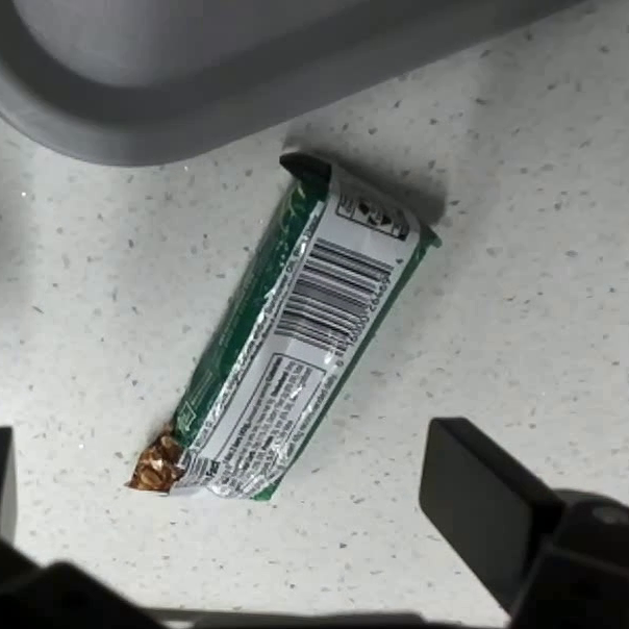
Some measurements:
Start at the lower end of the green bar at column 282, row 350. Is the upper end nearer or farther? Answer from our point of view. Nearer.
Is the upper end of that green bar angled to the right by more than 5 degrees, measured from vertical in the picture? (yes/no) Yes.
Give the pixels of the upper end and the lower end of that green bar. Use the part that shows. column 376, row 175 and column 194, row 514
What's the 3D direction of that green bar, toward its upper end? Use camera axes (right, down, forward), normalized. [0.44, -0.85, -0.28]
